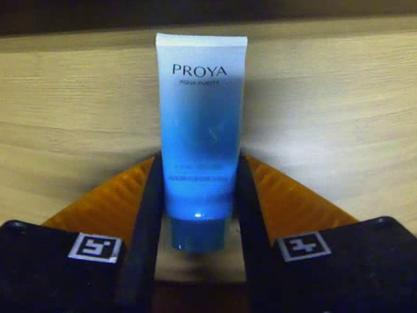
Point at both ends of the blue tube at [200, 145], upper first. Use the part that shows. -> [206, 35] and [194, 252]
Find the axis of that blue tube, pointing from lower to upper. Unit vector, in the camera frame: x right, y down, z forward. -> (0.05, -0.91, -0.41)
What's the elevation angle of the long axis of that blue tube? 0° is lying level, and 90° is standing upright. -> 15°
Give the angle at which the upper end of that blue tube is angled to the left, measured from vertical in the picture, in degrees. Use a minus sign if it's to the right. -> -3
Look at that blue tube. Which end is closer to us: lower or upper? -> the upper end
